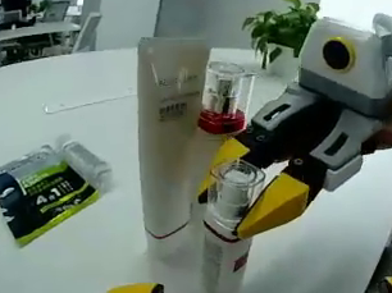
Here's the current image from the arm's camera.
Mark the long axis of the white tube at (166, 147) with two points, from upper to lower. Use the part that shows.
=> (177, 39) and (168, 256)
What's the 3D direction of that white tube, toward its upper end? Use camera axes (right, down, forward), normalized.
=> [0.09, -0.90, -0.44]
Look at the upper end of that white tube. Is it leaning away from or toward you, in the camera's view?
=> toward
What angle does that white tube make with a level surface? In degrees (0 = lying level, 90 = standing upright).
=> 87°
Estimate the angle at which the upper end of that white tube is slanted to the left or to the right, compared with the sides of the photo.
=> right by 2°
